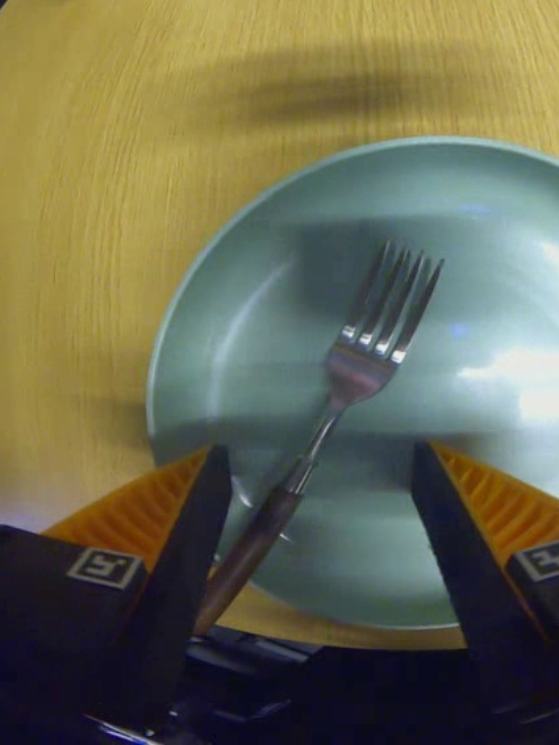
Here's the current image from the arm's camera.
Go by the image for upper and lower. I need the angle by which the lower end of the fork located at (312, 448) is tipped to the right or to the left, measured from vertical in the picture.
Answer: To the left by 31°.
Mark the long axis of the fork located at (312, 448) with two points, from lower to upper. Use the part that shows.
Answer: (192, 631) and (419, 251)
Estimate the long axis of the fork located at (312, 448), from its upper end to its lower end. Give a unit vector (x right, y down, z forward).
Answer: x=-0.46, y=0.89, z=-0.07
